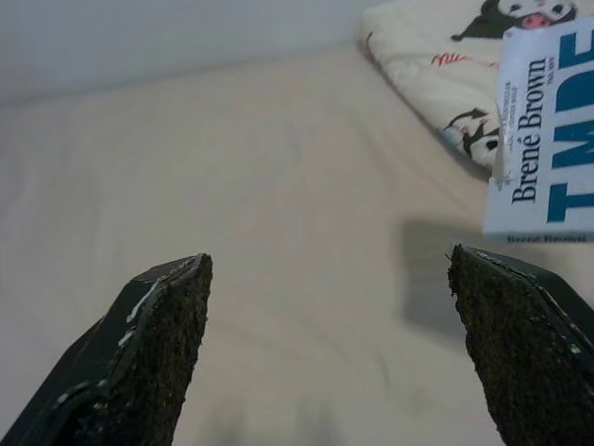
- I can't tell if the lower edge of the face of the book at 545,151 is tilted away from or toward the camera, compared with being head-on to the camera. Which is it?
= Toward.
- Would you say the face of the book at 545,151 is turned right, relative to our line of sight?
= No.
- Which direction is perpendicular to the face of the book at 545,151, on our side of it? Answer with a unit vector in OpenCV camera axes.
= [-0.70, -0.18, -0.69]
